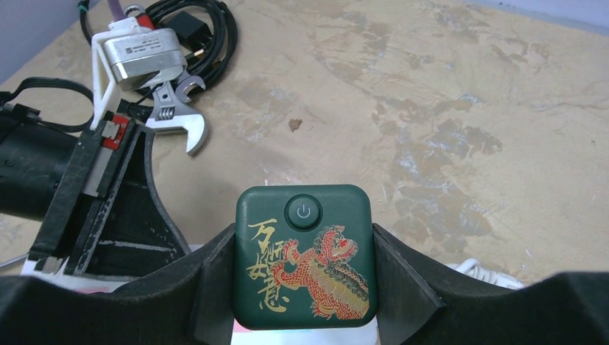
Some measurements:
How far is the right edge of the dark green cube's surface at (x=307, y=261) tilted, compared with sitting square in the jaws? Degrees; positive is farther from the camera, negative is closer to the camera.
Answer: 1
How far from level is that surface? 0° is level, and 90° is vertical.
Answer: 10°
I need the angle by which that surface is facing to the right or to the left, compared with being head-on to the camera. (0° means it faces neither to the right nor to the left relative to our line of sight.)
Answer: 0°
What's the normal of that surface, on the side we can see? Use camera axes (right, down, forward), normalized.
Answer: x=0.00, y=-0.36, z=-0.93
